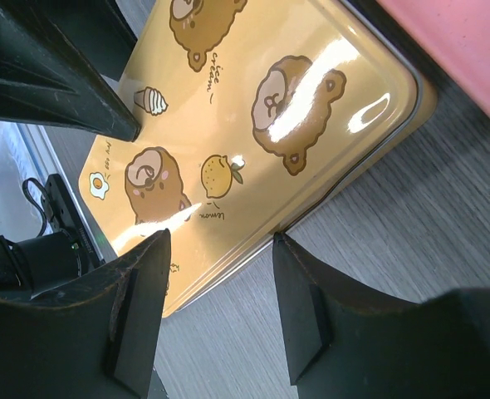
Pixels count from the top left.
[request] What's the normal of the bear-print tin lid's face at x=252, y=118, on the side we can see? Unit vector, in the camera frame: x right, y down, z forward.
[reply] (-0.57, 0.21, -0.79)
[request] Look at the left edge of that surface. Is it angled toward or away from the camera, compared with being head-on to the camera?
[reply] away
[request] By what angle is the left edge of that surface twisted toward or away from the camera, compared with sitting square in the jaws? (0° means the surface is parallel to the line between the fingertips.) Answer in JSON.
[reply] {"direction": "away", "degrees": 38}
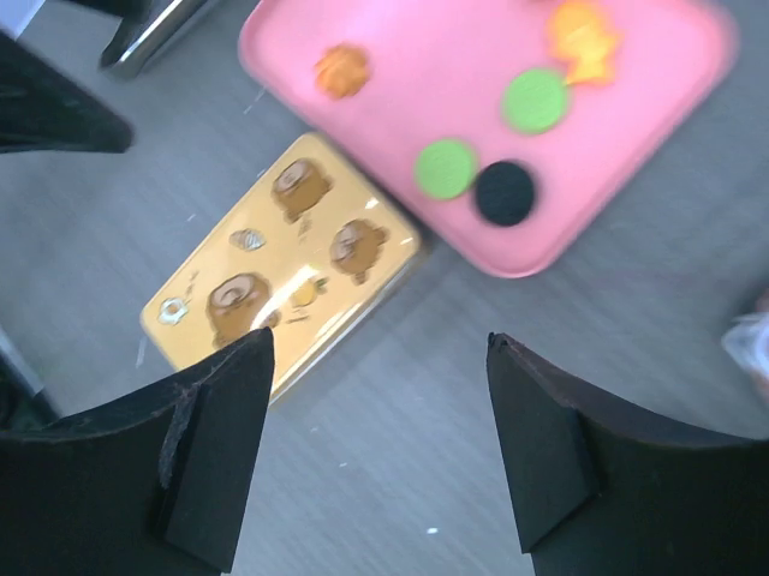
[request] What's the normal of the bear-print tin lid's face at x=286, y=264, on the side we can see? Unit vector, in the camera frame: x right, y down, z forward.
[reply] (-0.24, -0.04, -0.97)
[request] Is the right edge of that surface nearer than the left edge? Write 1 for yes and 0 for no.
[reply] 1
